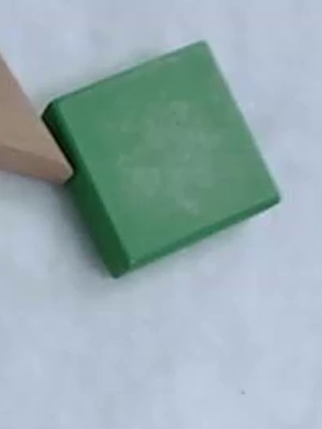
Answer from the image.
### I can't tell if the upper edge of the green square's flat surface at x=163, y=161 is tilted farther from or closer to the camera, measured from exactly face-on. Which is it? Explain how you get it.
Normal (right, down, forward): (0.39, -0.31, -0.87)
Result: farther

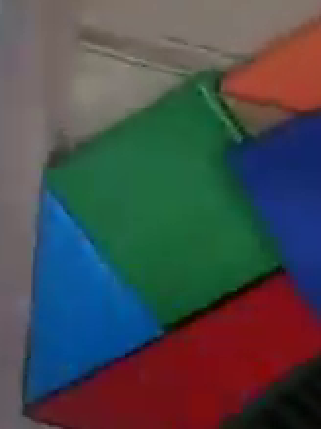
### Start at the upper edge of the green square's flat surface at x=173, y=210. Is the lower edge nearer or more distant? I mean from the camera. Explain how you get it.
Normal (right, down, forward): (-0.39, 0.38, -0.84)
Result: more distant

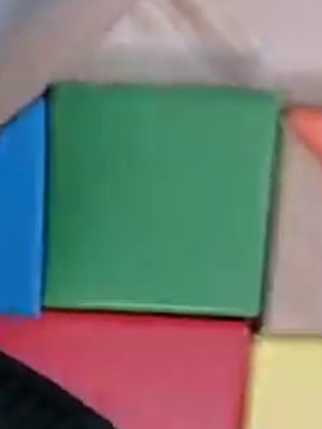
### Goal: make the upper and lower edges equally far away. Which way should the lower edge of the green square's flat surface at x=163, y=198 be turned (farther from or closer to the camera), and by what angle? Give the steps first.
Normal (right, down, forward): (0.17, 0.12, -0.98)
Result: turn it 6 degrees closer to the camera

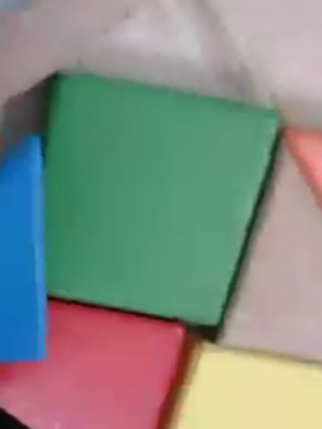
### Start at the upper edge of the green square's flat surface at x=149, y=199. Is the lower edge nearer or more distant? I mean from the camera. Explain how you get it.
Normal (right, down, forward): (0.29, 0.16, -0.94)
Result: more distant

